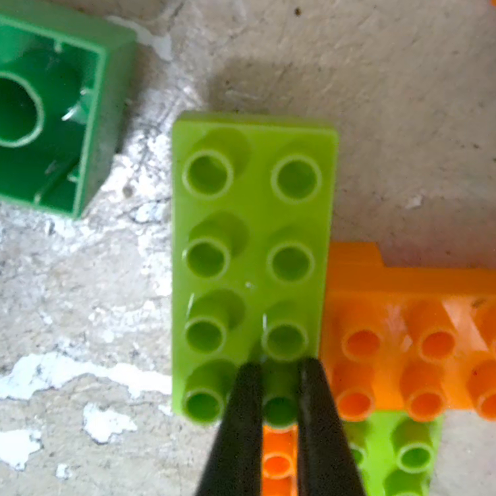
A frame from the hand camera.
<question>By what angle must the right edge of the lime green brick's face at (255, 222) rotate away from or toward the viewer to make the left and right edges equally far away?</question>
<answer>Turn it away from the viewer by 2 degrees.</answer>
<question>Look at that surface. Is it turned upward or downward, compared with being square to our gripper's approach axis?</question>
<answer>Upward.</answer>
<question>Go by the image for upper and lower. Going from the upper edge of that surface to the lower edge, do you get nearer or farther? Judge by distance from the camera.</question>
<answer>Farther.</answer>
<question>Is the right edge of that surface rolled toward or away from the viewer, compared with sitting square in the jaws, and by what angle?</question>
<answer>0 degrees.</answer>
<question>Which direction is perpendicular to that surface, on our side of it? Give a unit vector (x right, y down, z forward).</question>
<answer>[-0.05, 0.43, -0.90]</answer>
